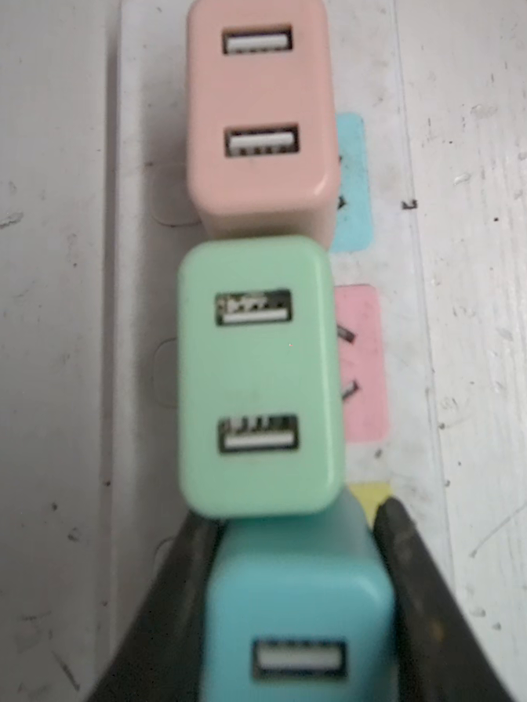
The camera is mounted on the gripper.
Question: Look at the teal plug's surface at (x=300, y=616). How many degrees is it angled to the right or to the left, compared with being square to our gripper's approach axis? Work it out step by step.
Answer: Normal (right, down, forward): [-0.09, 0.10, -0.99]
Fingers: [0.04, -0.64, 0.77]
Result: 3° left.

